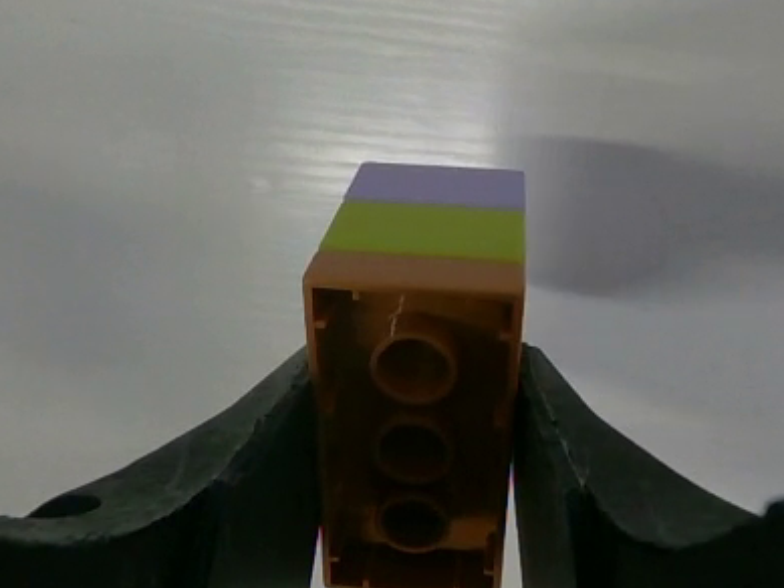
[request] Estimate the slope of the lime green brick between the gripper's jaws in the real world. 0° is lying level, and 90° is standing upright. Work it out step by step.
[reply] Ends: right (x=524, y=235); left (x=322, y=224)
Axis, left to right (right, down, forward): [0.98, 0.07, -0.20]
Up: [-0.35, 0.42, -0.84]
Result: 8 degrees
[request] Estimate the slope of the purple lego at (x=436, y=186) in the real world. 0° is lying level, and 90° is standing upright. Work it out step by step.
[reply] Ends: right (x=525, y=193); left (x=346, y=179)
Axis, left to right (right, down, forward): [0.97, 0.10, -0.22]
Up: [-0.35, 0.42, -0.84]
Result: 7 degrees
